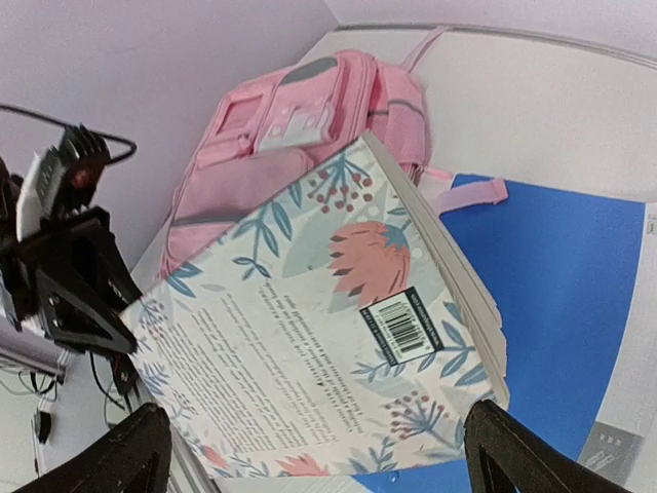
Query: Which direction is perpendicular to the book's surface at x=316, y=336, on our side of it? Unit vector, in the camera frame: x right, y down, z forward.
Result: (-0.36, 0.24, -0.90)
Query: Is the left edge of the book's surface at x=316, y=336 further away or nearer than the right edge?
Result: further away
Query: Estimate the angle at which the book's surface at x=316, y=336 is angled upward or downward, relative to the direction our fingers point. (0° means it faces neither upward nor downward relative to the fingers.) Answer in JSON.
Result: {"direction": "up", "degrees": 11}
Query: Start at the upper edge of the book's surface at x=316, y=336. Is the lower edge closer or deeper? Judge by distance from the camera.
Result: deeper
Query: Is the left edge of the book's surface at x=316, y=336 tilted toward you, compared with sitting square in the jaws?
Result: no
